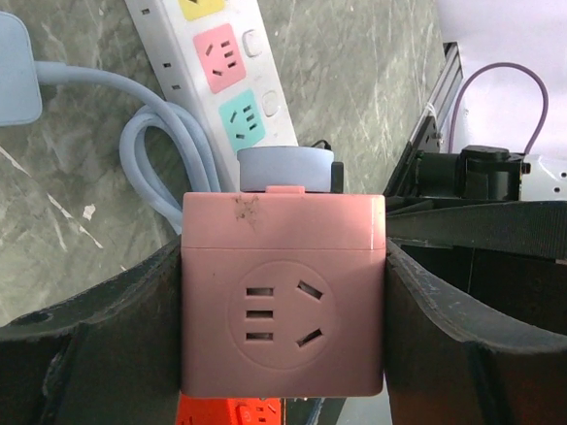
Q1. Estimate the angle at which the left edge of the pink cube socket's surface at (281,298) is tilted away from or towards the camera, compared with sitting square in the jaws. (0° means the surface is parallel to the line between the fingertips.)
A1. 2° towards

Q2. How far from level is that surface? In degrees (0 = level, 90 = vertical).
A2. 53°

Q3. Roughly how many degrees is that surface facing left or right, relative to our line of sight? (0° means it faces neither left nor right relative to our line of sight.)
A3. 1° left

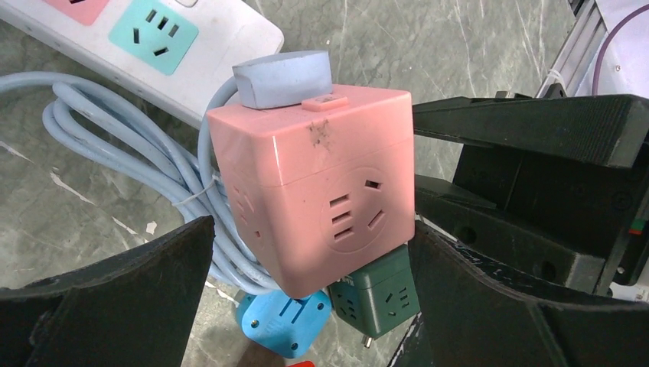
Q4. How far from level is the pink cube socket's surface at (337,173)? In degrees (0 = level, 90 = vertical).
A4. 16°

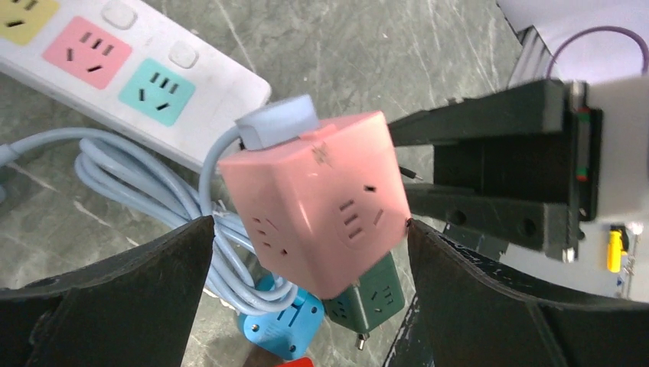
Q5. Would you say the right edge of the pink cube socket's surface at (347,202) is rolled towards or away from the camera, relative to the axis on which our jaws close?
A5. away

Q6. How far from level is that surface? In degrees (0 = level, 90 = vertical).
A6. 10°

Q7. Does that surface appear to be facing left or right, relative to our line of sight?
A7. right

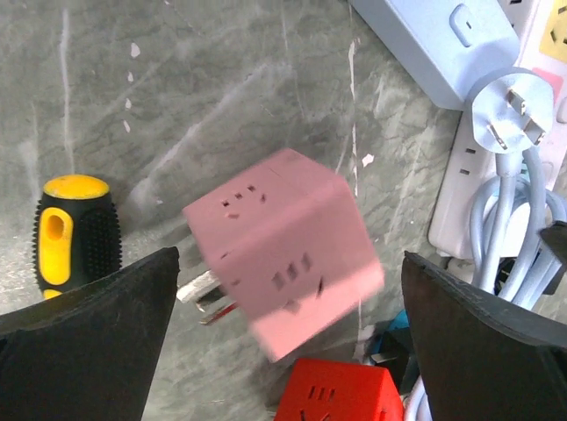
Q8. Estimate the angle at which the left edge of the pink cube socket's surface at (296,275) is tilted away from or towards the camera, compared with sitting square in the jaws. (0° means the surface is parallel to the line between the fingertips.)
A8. 23° towards

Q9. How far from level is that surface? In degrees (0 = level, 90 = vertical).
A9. 8°

